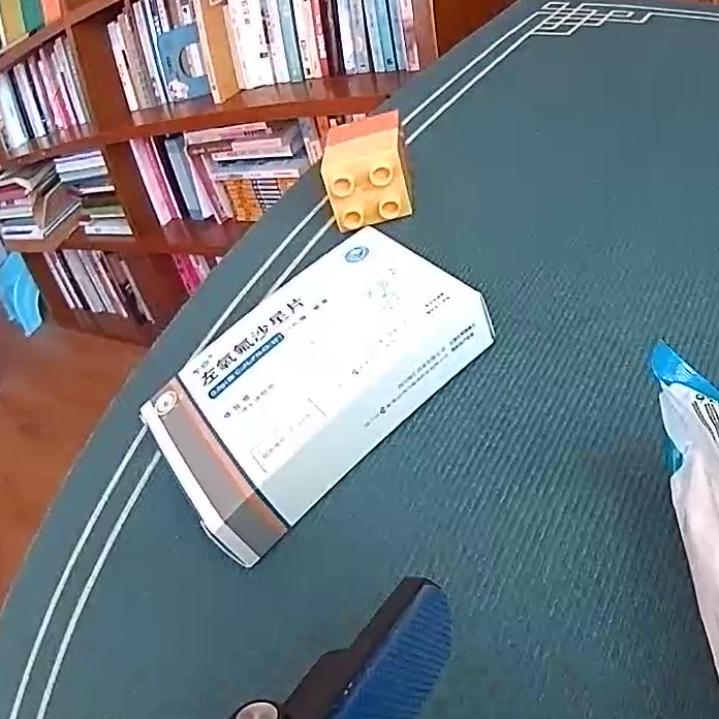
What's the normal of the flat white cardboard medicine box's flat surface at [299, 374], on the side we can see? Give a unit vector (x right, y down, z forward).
(-0.32, -0.66, -0.68)
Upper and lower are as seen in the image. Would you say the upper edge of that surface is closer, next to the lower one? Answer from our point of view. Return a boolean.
False
